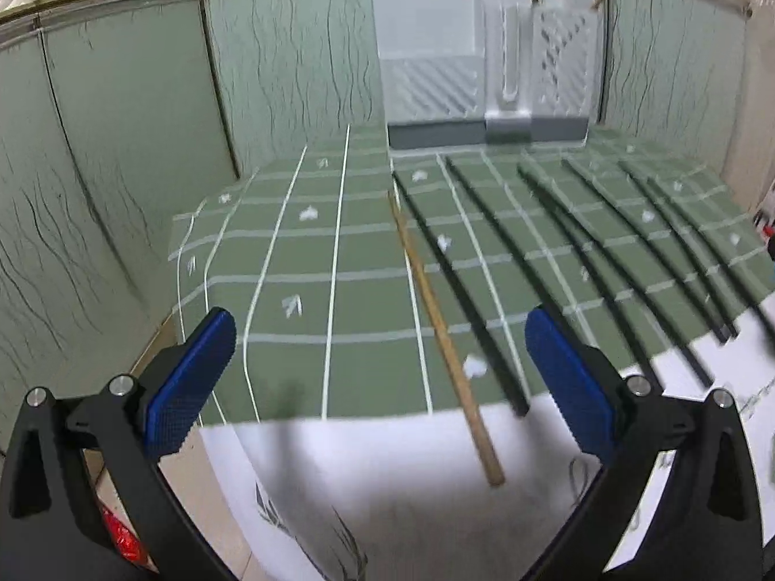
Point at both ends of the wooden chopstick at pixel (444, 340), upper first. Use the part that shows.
(387, 192) and (498, 486)
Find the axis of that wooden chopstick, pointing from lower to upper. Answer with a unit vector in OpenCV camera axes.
[-0.19, -0.70, 0.69]
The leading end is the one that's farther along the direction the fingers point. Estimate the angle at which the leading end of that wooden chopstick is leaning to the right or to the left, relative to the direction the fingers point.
left by 10°
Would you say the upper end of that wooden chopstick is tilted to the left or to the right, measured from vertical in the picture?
left
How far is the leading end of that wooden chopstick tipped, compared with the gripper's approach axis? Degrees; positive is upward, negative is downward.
17
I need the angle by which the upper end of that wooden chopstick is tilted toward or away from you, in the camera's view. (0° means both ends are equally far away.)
away by 42°
